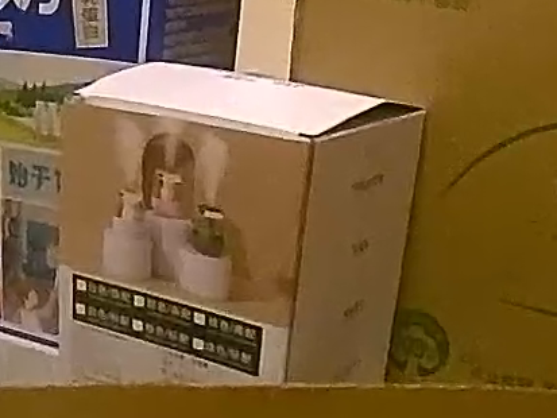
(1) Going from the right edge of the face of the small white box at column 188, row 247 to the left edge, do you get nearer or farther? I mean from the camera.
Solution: farther
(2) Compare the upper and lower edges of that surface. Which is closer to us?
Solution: upper
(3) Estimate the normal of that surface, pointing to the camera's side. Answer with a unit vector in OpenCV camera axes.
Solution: x=-0.47, y=0.20, z=-0.86
